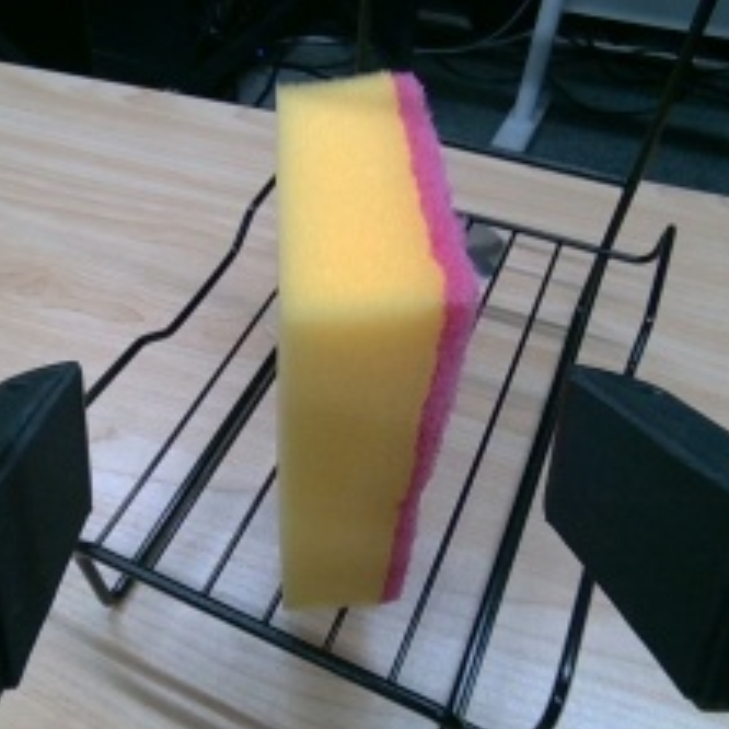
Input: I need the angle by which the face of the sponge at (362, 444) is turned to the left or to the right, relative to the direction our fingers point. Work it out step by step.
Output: Normal (right, down, forward): x=-0.01, y=0.72, z=-0.70
Fingers: x=-0.14, y=-0.28, z=0.95
Result: 7° to the left
